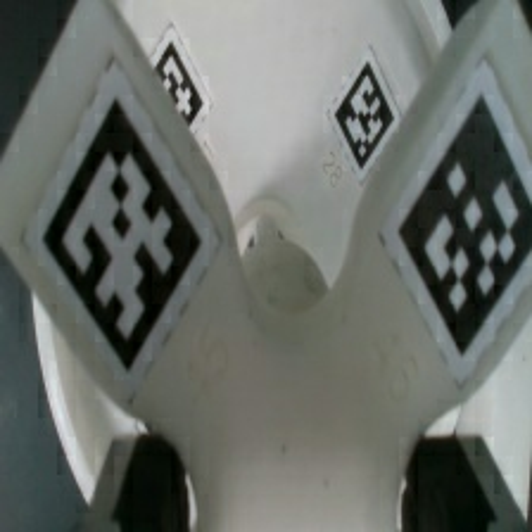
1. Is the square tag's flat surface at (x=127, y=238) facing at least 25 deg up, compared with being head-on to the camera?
No.
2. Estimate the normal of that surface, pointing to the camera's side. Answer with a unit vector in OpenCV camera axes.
[0.07, 0.31, -0.95]
